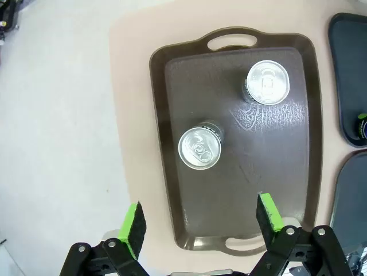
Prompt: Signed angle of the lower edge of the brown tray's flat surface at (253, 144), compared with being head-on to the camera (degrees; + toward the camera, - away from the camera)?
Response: -12

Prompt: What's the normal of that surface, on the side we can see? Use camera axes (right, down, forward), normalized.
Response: (-0.18, 0.17, -0.97)

